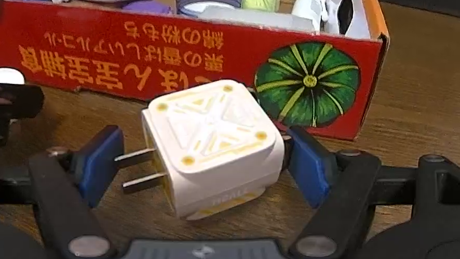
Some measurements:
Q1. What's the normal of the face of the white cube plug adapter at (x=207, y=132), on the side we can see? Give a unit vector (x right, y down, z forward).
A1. (0.03, -0.68, -0.73)

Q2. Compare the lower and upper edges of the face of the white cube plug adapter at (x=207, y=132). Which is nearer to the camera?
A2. lower

